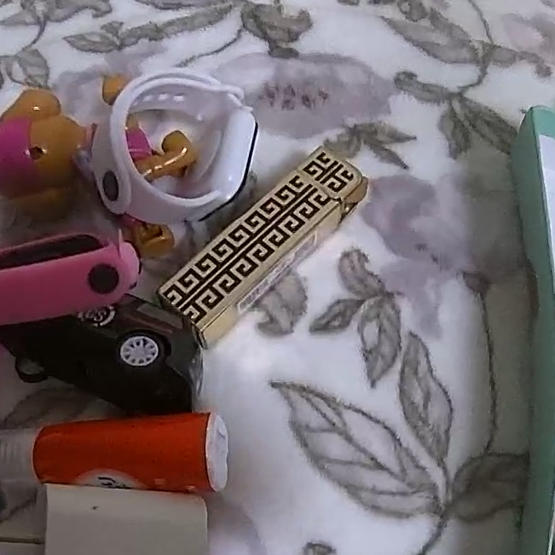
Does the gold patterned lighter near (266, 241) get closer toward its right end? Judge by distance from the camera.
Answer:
No.
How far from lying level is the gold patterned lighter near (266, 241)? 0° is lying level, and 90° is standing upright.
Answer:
0 deg.
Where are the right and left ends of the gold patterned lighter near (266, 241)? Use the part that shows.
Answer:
(353, 164) and (179, 319)
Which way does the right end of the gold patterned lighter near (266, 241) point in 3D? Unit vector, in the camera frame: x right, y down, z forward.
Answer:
(0.69, -0.64, 0.34)
